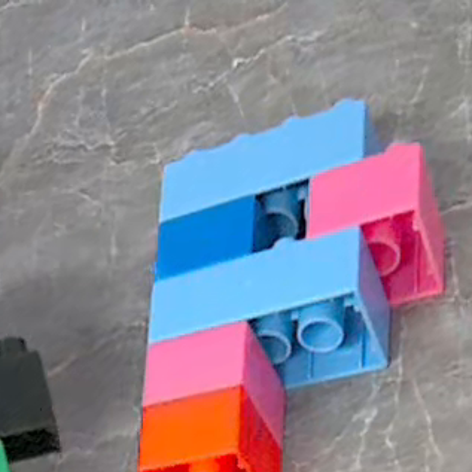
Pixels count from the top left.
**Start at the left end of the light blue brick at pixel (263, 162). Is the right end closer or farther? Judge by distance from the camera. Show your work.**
Ends: right (373, 126); left (156, 196)
Axis, left to right (right, down, forward): (0.91, -0.22, -0.34)
Result: Closer

